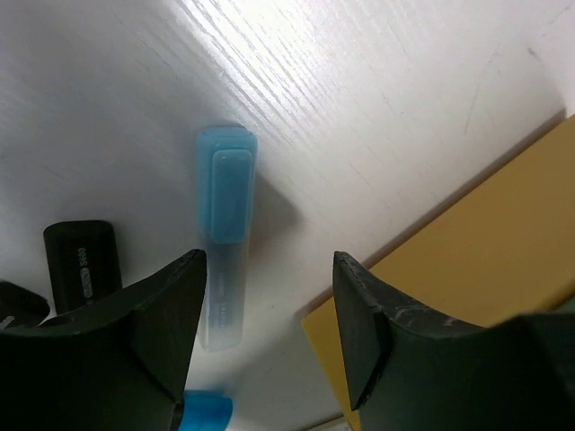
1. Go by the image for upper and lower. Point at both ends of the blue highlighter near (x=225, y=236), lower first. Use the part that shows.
(x=224, y=350) and (x=227, y=126)
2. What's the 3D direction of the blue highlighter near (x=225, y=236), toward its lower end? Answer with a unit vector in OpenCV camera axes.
[-0.11, 0.83, 0.55]
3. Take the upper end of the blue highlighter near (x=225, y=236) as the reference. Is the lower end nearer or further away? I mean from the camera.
further away
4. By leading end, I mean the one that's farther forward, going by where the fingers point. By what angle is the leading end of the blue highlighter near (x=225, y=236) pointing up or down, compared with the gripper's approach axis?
73° up
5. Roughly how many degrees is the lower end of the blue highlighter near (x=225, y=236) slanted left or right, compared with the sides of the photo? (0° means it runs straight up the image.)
1° left
